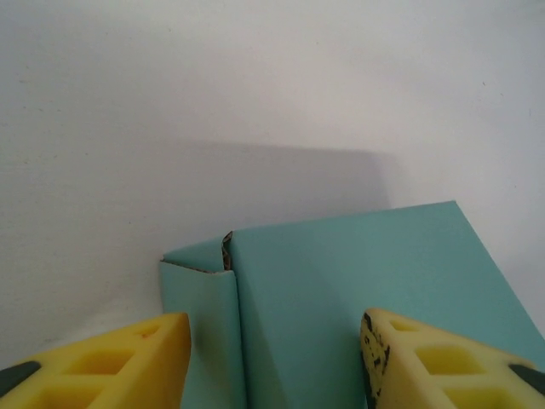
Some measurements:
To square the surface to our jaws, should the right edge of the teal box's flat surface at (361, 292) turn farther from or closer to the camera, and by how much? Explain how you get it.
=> Normal (right, down, forward): x=0.49, y=-0.47, z=-0.73
Line between the fingertips: x=1.00, y=0.00, z=-0.01
Result: Turn it 30 degrees closer to the camera.
